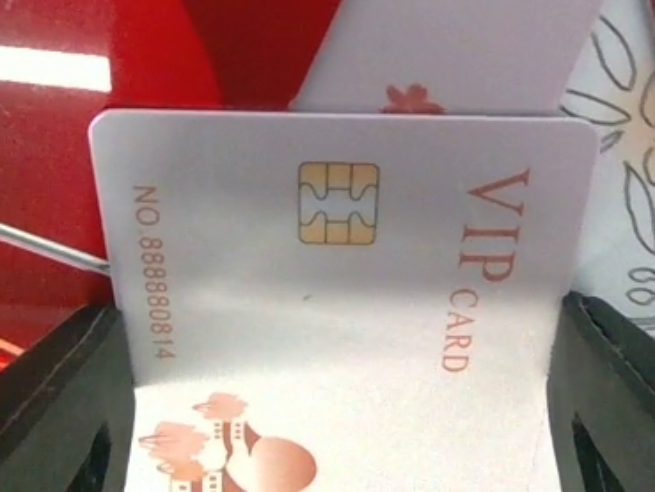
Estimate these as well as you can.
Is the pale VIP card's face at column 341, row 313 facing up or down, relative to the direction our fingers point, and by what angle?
2° down.
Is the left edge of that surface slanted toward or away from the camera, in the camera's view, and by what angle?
0°.
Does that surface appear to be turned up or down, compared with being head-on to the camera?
Down.
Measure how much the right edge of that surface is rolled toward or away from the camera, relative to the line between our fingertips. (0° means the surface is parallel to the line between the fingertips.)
1° away.
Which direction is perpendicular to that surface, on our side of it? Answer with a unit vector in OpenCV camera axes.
[-0.02, 0.65, -0.76]
